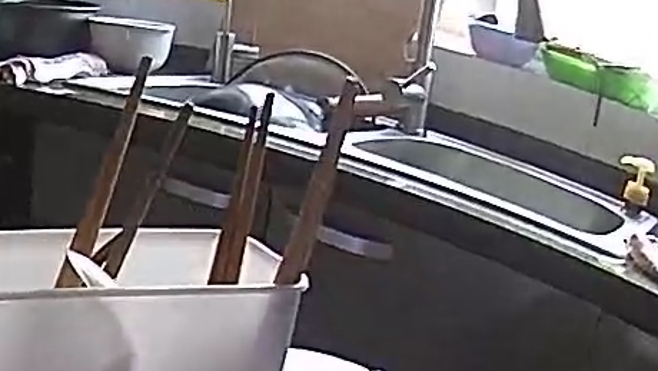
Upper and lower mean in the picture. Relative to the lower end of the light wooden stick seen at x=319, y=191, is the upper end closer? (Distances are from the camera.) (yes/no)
Yes.
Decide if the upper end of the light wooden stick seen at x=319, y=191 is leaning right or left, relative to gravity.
Right.
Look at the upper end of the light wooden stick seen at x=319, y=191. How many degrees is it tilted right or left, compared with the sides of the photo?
Right by 18°.
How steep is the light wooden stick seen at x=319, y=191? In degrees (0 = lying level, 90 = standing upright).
79°.
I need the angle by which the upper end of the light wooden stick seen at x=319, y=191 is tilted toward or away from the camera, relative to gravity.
Toward by 7°.
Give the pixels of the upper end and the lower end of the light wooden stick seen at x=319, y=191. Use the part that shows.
x=349, y=94 and x=286, y=289
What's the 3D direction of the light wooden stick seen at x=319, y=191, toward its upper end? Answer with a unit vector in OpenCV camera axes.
(0.32, -0.89, -0.32)
